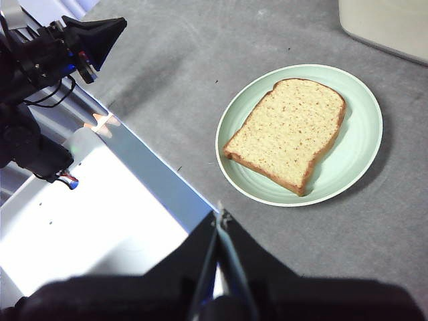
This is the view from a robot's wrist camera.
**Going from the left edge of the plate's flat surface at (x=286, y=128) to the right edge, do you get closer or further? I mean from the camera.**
closer

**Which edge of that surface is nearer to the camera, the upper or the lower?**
lower

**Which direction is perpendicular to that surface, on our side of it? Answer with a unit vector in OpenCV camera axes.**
[-0.33, -0.44, -0.84]

